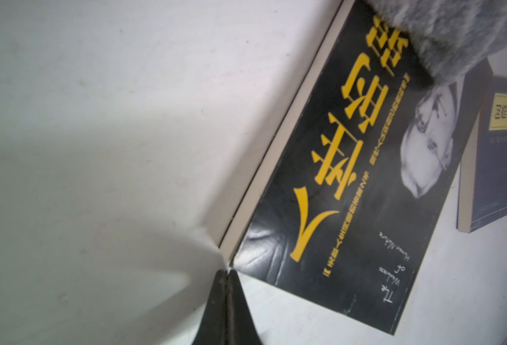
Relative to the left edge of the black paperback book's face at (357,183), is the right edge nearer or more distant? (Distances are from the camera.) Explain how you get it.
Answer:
Normal (right, down, forward): [0.49, 0.07, -0.87]
Result: More distant.
